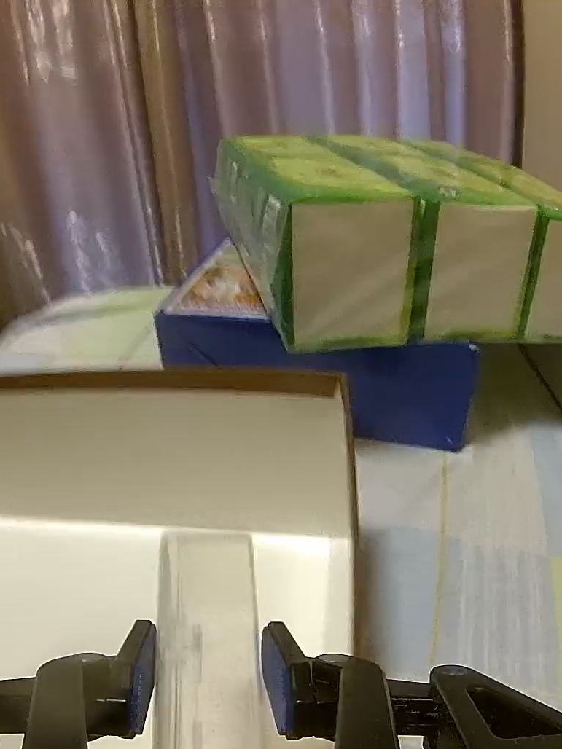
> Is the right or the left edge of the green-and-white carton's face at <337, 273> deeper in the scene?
right
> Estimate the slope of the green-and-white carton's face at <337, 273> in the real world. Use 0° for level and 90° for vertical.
89°
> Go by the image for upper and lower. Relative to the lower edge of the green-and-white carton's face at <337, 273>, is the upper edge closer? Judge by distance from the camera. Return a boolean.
true
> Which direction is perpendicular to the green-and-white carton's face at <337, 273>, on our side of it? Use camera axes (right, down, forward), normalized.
(0.19, 0.53, -0.82)
